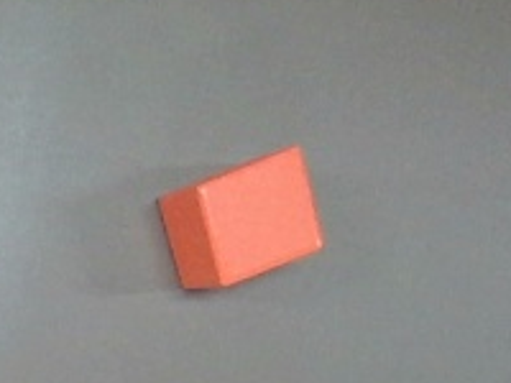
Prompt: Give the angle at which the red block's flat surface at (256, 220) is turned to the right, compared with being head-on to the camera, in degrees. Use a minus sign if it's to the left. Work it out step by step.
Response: Normal (right, down, forward): x=0.45, y=0.00, z=-0.89
Result: 27

